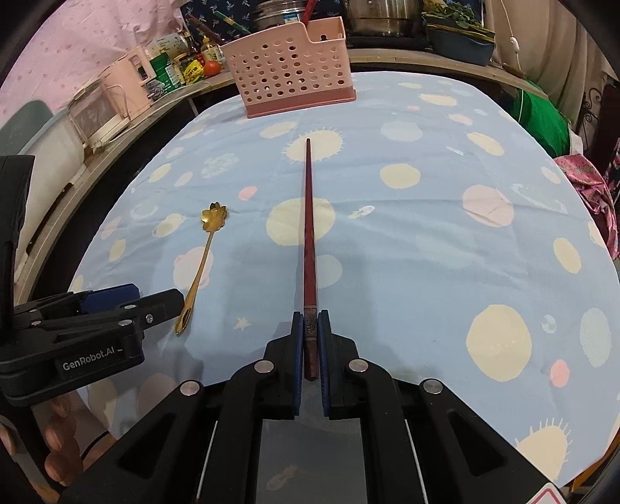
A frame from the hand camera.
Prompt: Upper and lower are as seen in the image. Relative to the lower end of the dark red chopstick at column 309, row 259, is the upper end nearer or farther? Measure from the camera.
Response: farther

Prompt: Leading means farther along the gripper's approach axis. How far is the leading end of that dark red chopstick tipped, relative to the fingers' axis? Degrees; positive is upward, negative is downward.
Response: 39

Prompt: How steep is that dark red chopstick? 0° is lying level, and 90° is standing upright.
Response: 2 deg

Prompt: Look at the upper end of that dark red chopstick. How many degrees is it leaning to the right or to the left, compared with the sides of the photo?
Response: left by 1 deg

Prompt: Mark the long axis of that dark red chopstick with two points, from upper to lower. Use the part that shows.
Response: column 307, row 138 and column 311, row 380

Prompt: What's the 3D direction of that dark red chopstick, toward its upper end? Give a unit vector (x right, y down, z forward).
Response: [-0.01, -0.79, 0.62]

